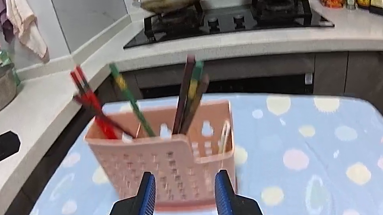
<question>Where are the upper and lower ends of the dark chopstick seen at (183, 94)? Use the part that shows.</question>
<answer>(191, 54) and (175, 134)</answer>
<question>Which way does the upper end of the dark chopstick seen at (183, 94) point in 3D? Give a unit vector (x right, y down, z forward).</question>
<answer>x=0.18, y=-0.75, z=-0.64</answer>
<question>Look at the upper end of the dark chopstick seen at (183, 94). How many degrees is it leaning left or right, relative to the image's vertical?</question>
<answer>12 degrees right.</answer>
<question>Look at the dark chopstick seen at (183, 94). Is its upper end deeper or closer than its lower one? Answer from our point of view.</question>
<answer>Closer.</answer>
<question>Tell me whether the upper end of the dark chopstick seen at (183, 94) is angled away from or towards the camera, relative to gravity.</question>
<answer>Towards the camera.</answer>
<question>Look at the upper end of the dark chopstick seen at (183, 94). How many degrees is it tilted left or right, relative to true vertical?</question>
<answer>20 degrees right.</answer>
